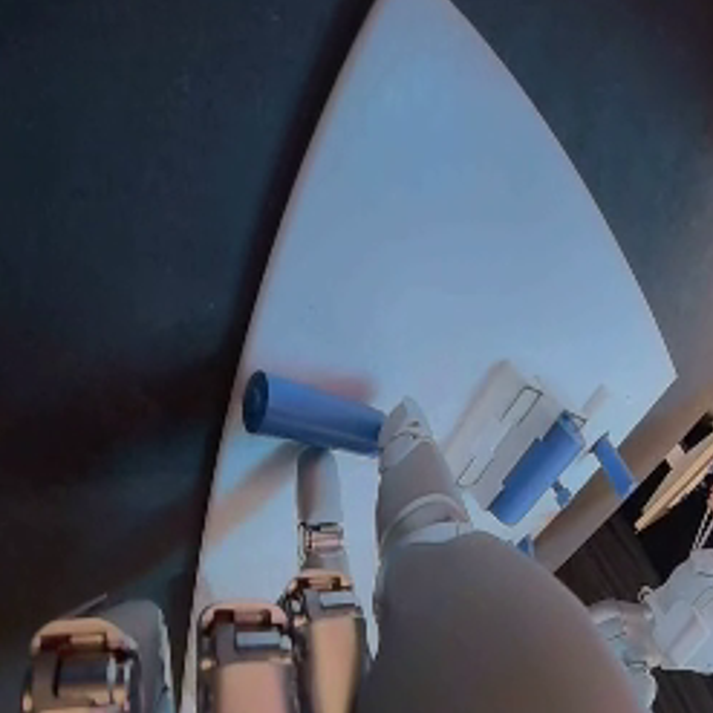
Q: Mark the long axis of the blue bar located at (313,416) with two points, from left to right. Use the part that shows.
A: (243,400) and (382,433)
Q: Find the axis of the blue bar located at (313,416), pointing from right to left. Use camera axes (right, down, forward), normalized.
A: [-0.79, -0.25, -0.56]
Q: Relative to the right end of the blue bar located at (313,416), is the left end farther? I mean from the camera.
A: no
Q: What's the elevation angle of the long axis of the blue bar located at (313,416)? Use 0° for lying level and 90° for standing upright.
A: 5°
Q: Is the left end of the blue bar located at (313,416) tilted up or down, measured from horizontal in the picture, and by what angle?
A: up by 13°
